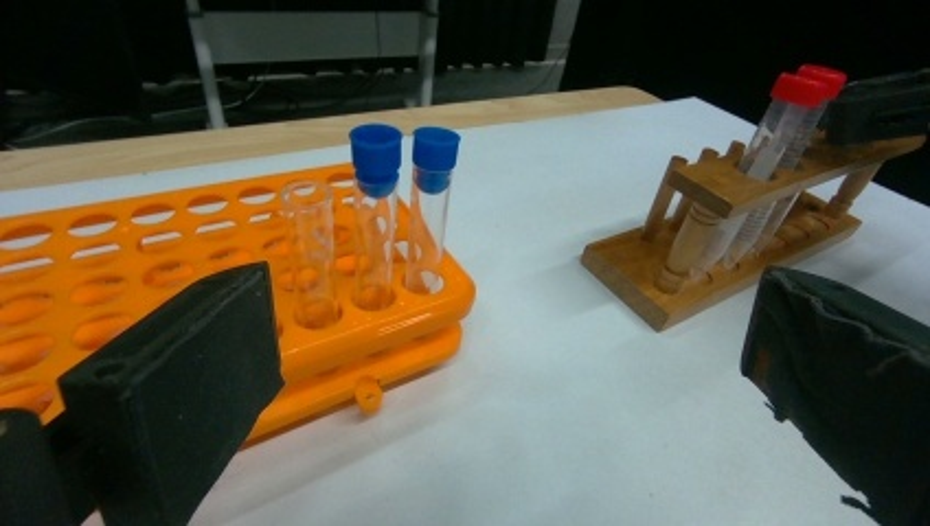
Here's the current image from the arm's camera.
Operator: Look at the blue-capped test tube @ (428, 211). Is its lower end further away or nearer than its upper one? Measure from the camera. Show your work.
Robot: Ends: lower (421, 293); upper (435, 127)
Axis, upper to lower (right, down, forward): x=-0.11, y=0.78, z=0.61
Result: further away
